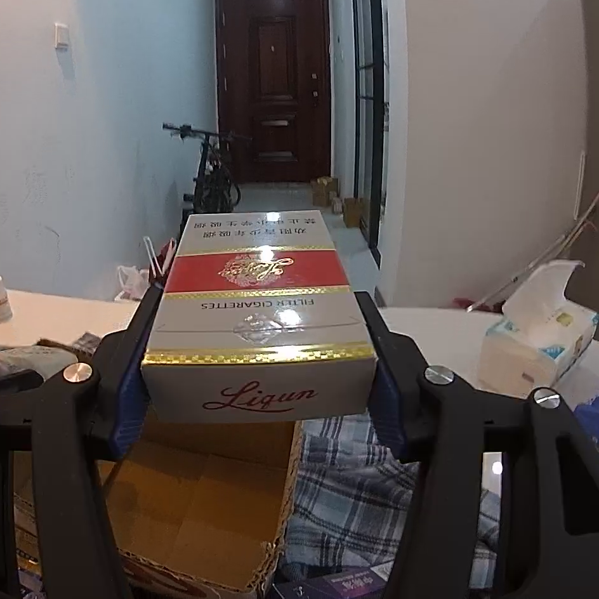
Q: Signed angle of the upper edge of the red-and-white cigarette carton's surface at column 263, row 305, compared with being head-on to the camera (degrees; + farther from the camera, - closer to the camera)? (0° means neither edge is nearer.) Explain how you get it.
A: Normal (right, down, forward): (0.02, -0.77, -0.64)
Result: 50
